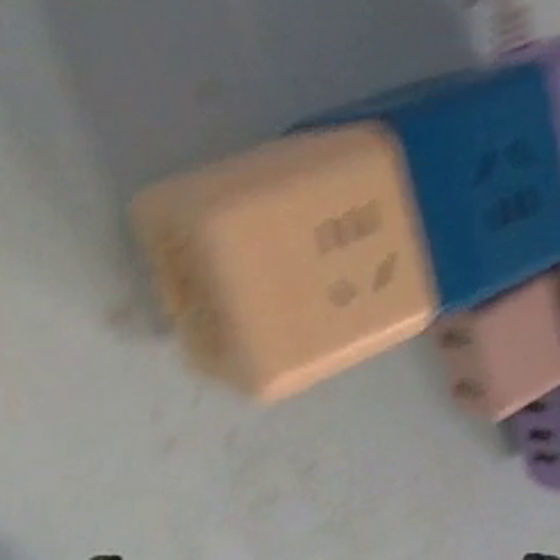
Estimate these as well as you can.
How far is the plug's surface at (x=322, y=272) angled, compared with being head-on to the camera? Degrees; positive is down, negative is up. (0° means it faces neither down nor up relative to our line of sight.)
3

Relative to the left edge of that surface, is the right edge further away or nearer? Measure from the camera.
further away

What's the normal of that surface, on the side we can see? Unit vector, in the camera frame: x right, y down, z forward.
(0.46, 0.05, -0.89)

